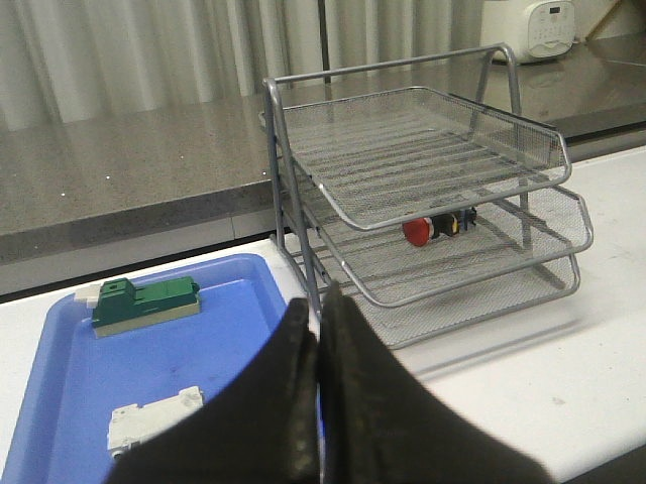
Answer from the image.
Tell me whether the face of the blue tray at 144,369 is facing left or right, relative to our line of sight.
left

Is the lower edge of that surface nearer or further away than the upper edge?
nearer

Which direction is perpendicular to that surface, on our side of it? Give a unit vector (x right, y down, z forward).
[-0.08, -0.87, -0.48]

